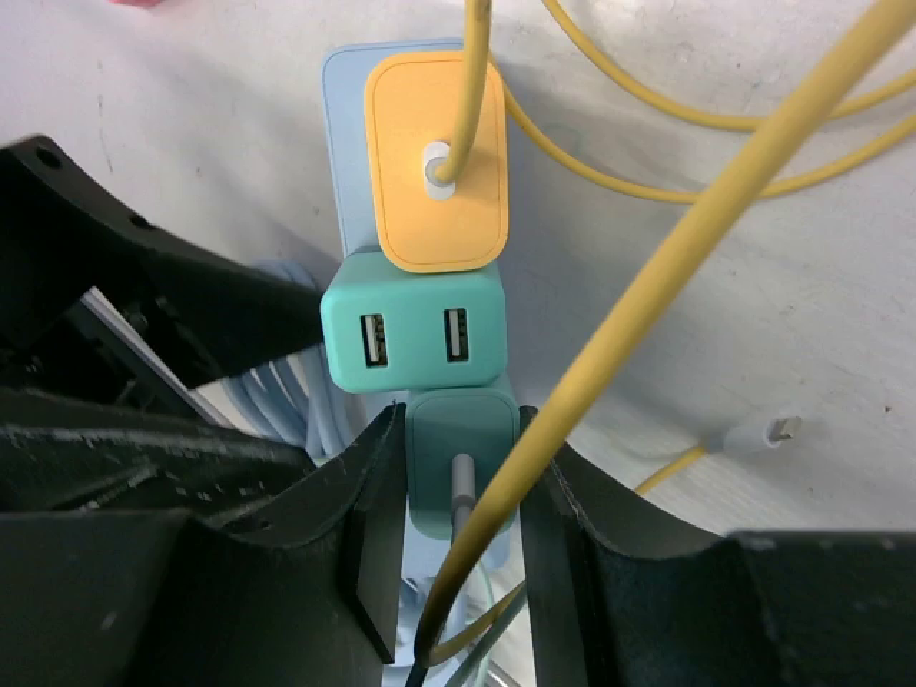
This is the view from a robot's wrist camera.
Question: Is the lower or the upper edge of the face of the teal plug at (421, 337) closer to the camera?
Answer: Upper.

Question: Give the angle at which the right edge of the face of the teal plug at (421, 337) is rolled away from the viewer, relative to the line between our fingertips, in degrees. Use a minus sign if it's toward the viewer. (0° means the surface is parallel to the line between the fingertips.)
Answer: 0

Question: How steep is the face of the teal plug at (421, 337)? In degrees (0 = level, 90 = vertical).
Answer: 37°.

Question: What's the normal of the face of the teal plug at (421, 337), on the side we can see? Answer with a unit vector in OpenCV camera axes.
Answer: x=-0.01, y=0.31, z=-0.95

